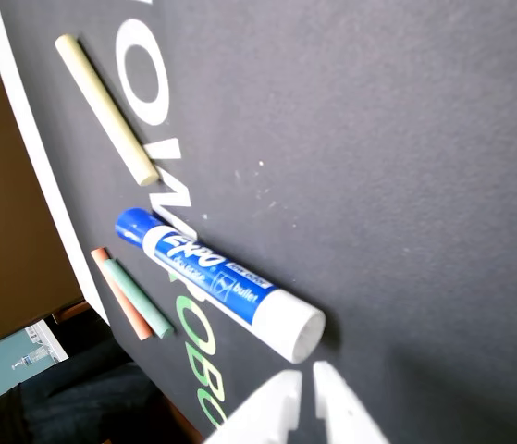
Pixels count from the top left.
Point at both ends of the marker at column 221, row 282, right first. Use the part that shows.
column 316, row 345 and column 119, row 216

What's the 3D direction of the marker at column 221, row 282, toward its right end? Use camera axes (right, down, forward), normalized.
(0.70, 0.31, -0.64)

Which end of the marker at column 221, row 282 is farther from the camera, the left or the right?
Left.

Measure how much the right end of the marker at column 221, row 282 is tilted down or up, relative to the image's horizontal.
Down by 33 deg.

